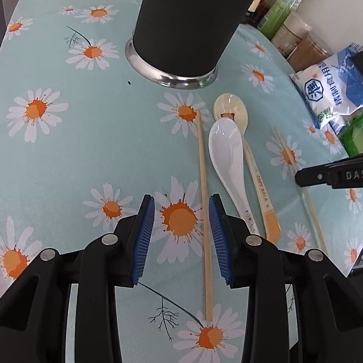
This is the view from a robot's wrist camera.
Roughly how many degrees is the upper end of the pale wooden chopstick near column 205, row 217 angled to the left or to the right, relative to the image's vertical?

left by 3°

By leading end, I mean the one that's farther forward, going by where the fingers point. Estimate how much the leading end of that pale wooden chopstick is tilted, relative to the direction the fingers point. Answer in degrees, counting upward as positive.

46

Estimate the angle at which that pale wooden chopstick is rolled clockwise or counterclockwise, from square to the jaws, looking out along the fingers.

CCW by 2°

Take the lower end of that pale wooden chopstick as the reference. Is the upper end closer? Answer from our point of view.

nope

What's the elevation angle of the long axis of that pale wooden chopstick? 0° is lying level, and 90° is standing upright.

0°

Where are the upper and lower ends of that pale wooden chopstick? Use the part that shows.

column 198, row 111 and column 209, row 322

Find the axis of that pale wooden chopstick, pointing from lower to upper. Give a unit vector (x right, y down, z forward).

[-0.02, -0.94, 0.34]

